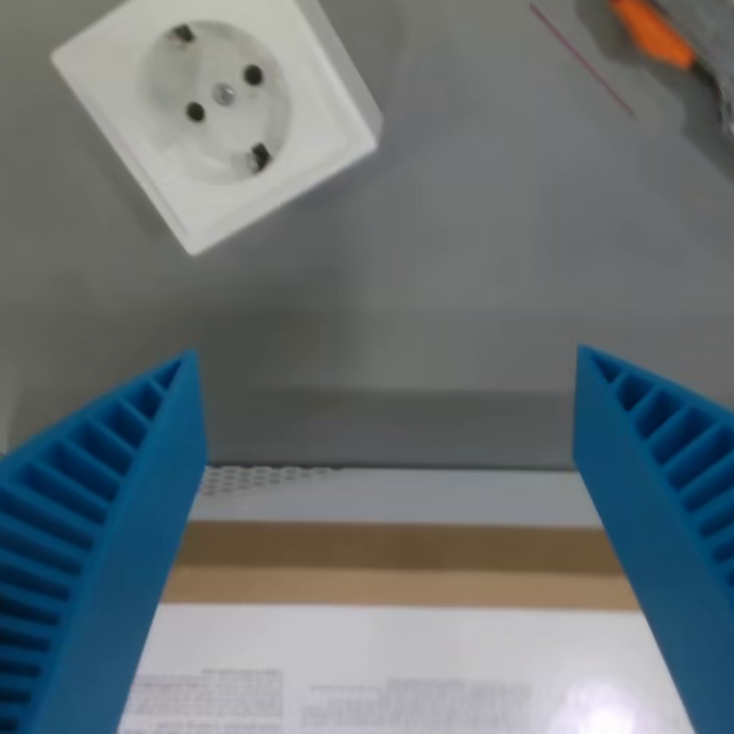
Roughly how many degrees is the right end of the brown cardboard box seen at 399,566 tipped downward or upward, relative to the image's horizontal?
1° downward

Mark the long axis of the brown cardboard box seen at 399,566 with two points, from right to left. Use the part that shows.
635,572 and 167,562

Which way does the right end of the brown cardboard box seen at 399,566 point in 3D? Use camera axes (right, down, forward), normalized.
[1.00, 0.02, -0.01]

